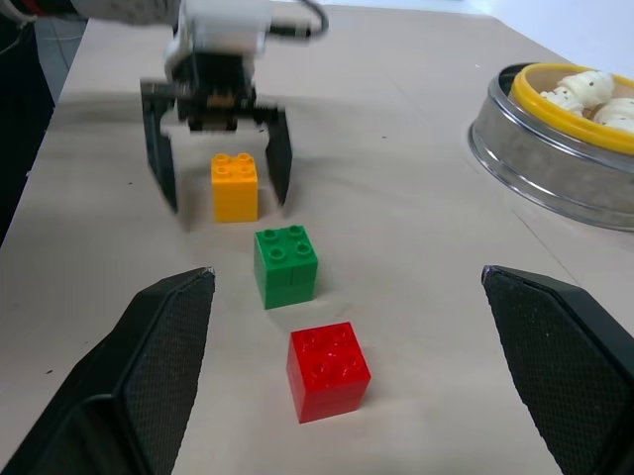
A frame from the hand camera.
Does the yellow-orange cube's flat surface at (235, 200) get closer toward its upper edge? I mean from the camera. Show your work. Normal (right, down, forward): (0.23, 0.67, -0.71)
Result: Yes.
